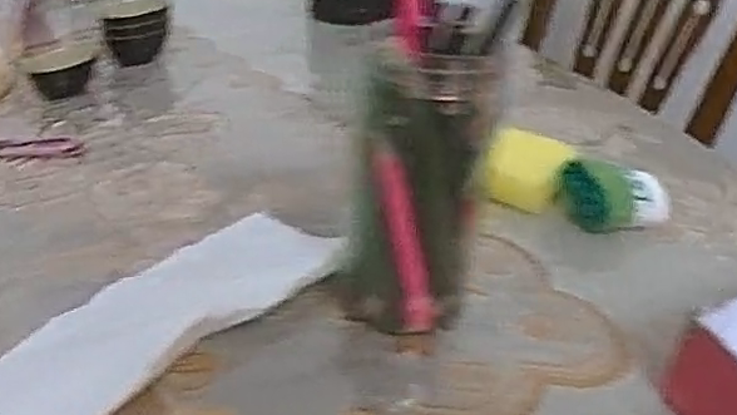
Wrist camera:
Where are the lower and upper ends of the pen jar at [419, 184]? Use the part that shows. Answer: [396, 333] and [444, 38]
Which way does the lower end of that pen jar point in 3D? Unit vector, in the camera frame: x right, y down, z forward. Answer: x=-0.09, y=0.88, z=0.47
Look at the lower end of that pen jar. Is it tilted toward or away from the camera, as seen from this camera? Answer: away from the camera
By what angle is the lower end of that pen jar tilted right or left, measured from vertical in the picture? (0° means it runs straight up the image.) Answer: left by 9 degrees
